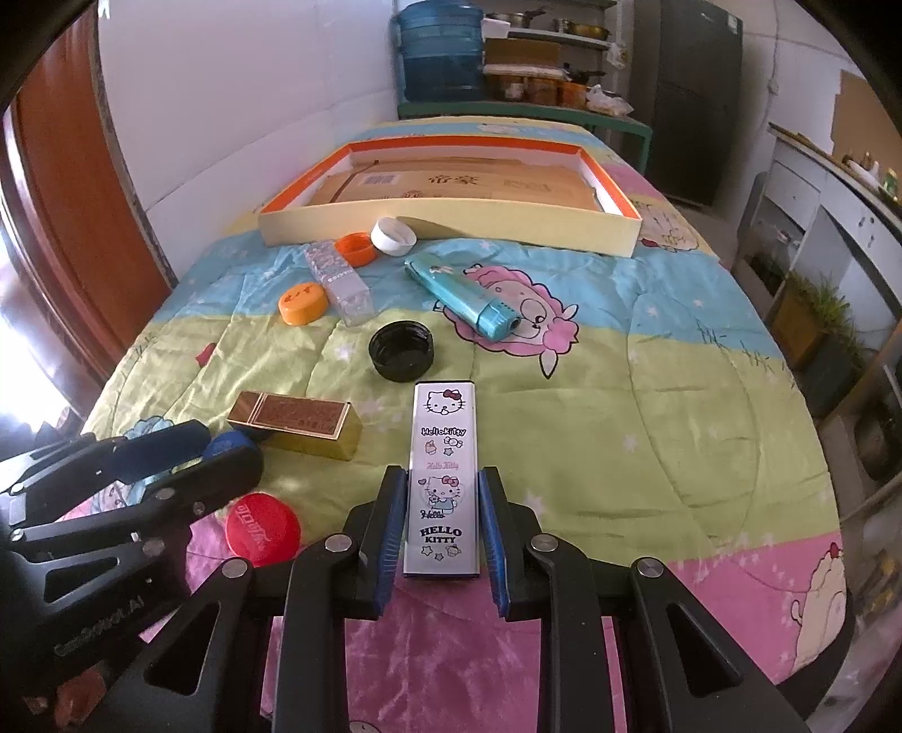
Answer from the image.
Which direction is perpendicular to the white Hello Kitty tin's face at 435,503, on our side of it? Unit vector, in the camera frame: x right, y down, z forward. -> [-0.10, -0.61, -0.79]
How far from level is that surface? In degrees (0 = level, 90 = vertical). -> 5°.
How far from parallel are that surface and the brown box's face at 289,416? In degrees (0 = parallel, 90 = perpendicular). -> 2°.
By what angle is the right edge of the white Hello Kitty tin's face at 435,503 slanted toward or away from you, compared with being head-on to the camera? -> Toward by 8°.
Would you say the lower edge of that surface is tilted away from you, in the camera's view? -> No.
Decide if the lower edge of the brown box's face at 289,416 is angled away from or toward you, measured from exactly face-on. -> Toward.
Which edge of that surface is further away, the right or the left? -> Left.
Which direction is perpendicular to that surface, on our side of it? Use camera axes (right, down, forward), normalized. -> [-0.08, -0.63, -0.78]
